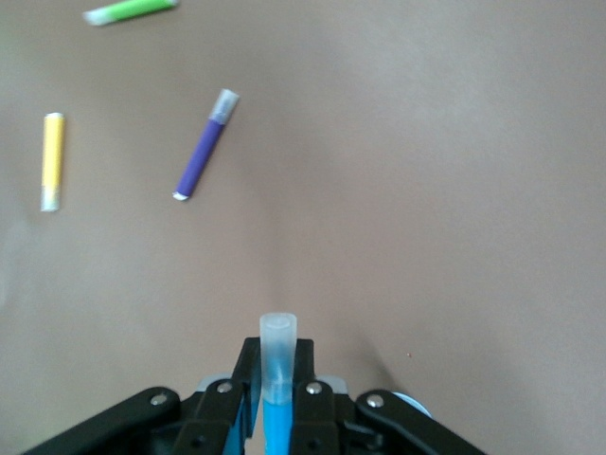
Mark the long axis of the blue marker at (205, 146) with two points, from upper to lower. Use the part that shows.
(231, 91) and (179, 200)
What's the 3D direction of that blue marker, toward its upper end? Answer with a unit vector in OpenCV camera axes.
x=0.48, y=-0.85, z=-0.21
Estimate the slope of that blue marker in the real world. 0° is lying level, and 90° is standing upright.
1°
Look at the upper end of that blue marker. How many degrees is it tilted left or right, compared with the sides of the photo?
right by 25°
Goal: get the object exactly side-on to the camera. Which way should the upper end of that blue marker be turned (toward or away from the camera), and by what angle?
turn it away from the camera by 8°
